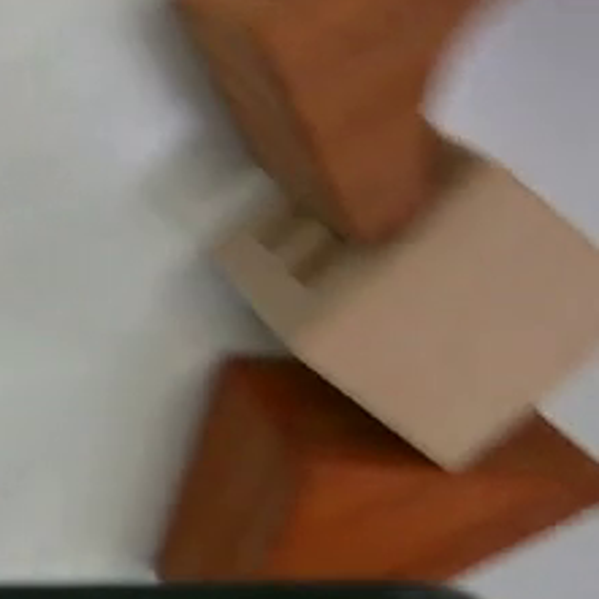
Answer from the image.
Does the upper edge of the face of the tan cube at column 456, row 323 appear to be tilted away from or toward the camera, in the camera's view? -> Toward the camera
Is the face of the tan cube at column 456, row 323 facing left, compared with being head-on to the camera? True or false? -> False
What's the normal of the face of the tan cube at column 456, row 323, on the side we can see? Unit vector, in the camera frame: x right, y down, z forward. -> [0.36, 0.42, -0.83]
